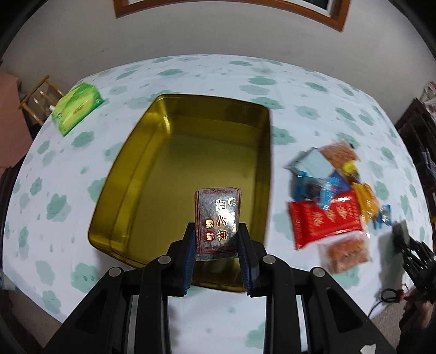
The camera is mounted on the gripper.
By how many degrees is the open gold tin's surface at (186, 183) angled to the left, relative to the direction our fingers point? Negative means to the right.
-1
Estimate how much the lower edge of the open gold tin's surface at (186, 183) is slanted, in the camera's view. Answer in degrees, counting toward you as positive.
26
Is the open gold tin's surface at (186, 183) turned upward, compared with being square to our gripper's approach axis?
yes
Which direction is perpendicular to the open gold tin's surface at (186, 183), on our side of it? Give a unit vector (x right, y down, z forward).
[0.03, -0.47, -0.88]
